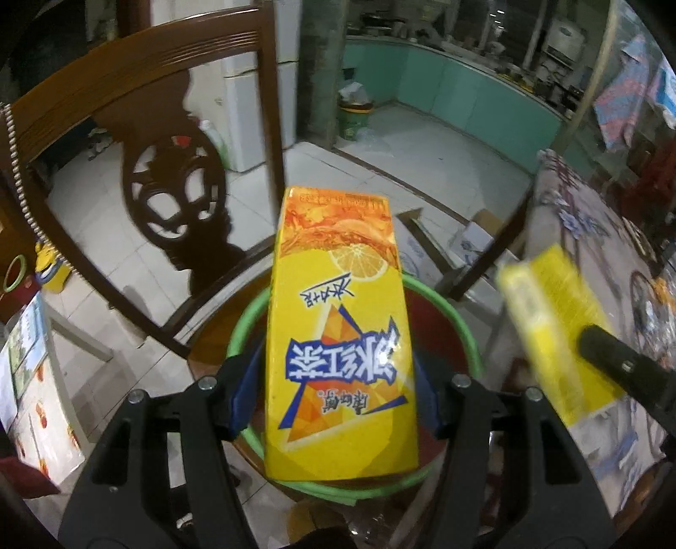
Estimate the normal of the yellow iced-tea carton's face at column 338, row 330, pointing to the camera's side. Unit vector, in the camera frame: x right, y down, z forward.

x=0.16, y=-0.49, z=-0.86

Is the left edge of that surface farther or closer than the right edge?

closer

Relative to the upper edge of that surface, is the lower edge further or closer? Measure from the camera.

closer

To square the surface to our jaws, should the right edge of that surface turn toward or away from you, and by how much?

turn it 8° toward me

